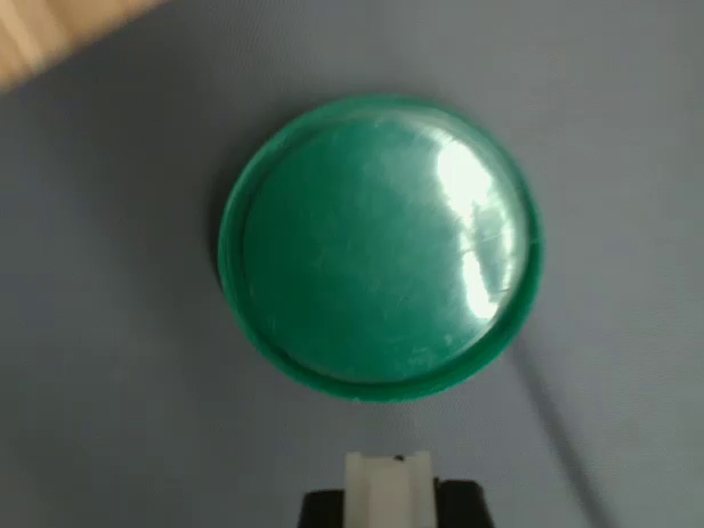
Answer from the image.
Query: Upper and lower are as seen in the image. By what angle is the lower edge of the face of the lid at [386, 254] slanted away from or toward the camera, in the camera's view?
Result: 16 deg away from the camera
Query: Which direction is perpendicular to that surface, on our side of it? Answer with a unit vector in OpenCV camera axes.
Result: x=-0.03, y=0.29, z=-0.96
